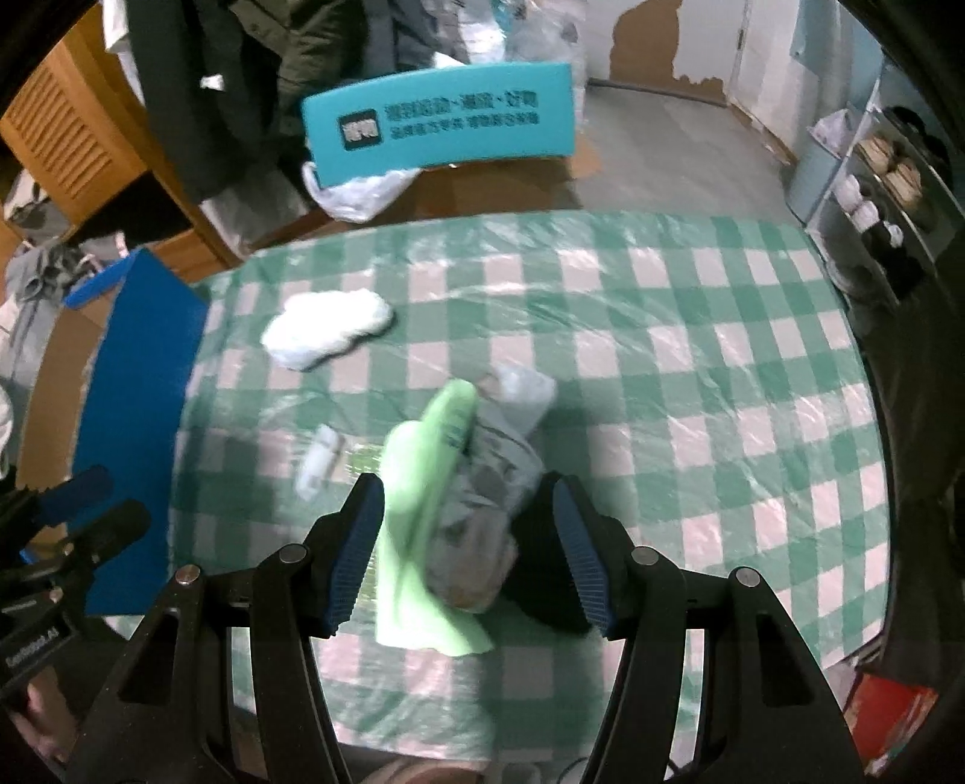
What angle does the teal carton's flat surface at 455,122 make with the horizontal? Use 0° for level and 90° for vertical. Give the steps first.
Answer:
Normal (right, down, forward): [0.07, 0.75, -0.66]
Up: [-0.06, -0.40, -0.91]
Result: 73°
